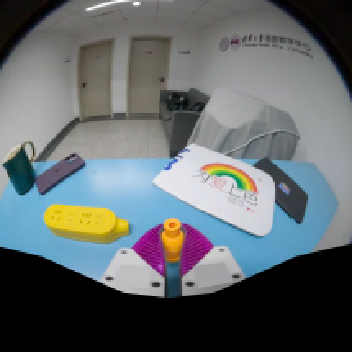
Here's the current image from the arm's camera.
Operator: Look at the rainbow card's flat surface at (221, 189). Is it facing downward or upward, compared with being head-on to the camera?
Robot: Upward
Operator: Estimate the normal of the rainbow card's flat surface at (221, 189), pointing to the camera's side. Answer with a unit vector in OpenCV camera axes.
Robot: (0.05, -0.75, -0.66)
